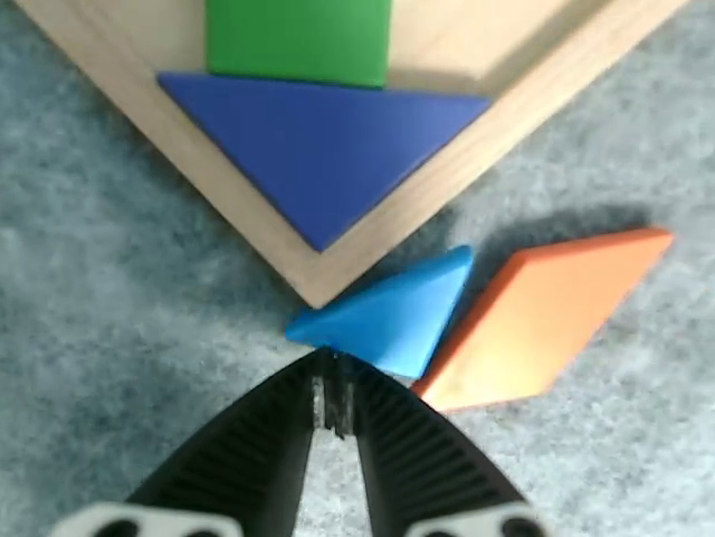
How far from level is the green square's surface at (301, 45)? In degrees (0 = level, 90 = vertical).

0°

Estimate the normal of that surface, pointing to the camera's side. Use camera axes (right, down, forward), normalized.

(0.03, 0.29, -0.96)

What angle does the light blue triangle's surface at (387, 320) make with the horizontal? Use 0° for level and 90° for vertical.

8°

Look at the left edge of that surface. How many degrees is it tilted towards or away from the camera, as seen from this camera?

3° away

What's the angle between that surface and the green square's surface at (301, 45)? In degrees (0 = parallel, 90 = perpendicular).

8°

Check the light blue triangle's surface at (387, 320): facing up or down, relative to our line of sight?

down

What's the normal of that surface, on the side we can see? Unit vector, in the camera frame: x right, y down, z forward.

(-0.10, 0.36, -0.93)

